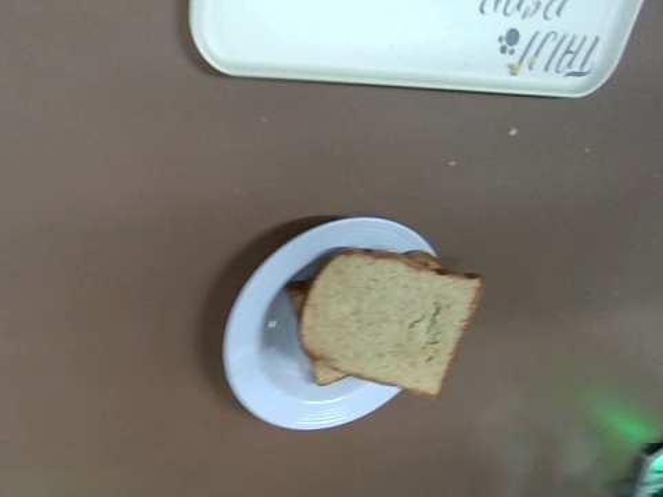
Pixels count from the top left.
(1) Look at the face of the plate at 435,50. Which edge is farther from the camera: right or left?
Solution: The right edge
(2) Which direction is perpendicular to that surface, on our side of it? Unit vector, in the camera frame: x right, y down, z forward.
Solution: x=0.42, y=0.34, z=-0.84
